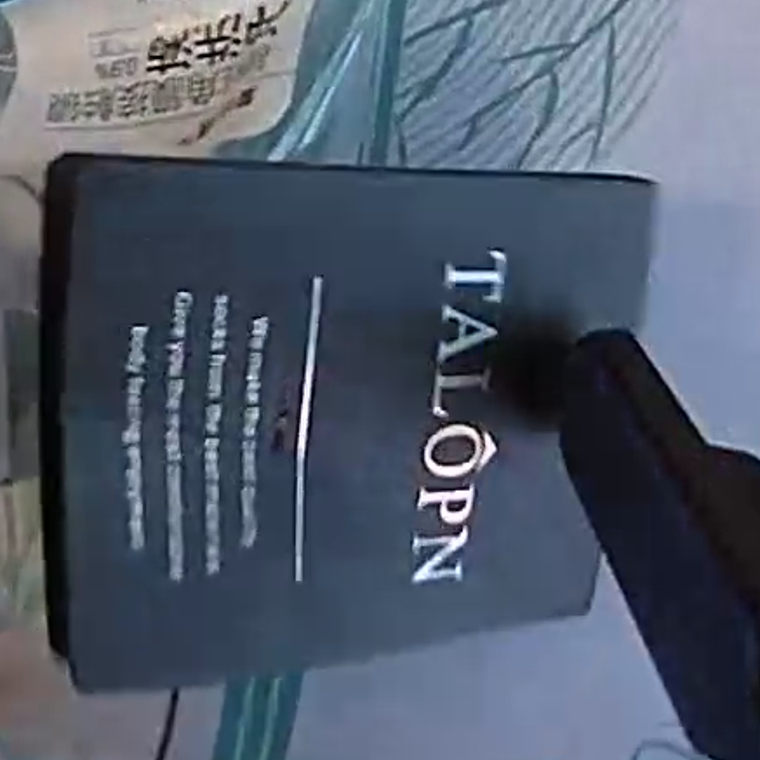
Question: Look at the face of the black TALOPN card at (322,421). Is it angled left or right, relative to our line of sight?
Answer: right

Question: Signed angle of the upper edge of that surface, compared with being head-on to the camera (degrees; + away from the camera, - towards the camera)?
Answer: -20

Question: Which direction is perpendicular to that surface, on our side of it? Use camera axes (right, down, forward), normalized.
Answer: x=0.37, y=0.29, z=-0.88

